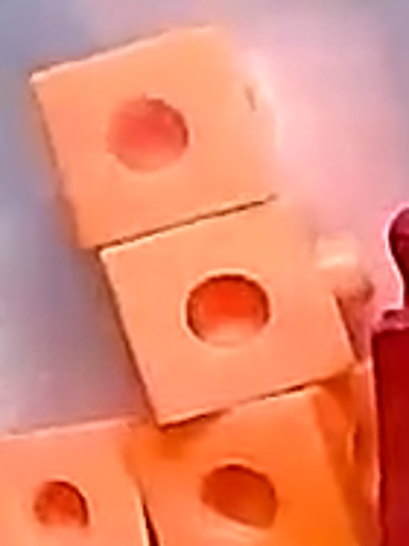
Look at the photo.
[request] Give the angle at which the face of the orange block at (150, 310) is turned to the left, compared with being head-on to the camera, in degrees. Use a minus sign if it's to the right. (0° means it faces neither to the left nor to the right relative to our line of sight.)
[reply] 10
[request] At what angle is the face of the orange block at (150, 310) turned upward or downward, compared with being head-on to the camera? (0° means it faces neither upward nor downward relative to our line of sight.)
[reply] down by 2°
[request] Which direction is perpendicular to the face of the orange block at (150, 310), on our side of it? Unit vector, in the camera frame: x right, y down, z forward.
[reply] [-0.14, 0.02, -0.99]
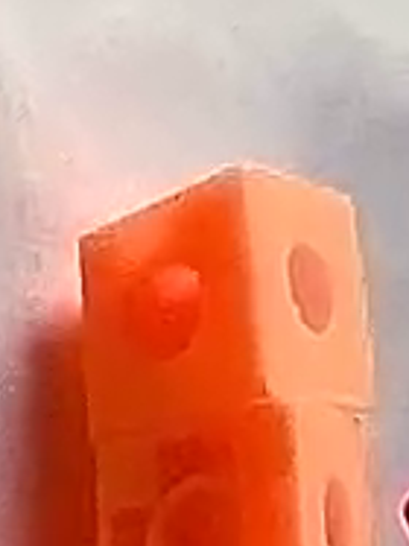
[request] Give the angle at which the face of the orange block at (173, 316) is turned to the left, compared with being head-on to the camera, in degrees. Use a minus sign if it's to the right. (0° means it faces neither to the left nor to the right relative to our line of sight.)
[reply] 35
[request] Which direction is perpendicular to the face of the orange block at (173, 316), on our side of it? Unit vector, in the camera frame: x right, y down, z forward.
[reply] [-0.56, -0.16, -0.81]
